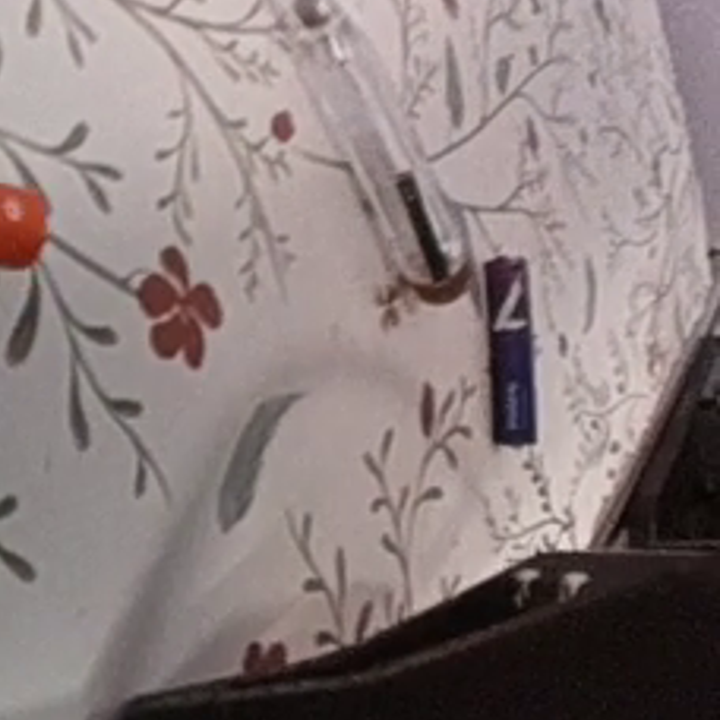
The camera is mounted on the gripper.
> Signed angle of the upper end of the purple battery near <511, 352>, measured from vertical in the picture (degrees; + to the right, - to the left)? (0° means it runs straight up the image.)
-3
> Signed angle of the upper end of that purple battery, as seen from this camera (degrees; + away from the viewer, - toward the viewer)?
4
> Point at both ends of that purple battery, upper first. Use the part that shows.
<505, 257> and <514, 446>
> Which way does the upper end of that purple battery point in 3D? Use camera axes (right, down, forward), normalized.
(-0.03, -1.00, 0.06)
